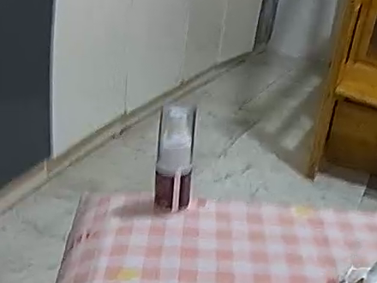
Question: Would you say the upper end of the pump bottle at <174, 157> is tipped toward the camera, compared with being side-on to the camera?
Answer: Yes.

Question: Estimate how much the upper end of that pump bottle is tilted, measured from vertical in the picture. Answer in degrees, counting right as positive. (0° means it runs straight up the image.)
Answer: 5

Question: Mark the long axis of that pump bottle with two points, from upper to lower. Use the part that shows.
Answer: <180, 104> and <170, 211>

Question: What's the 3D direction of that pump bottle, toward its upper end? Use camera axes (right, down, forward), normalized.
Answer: x=0.09, y=-0.97, z=-0.23

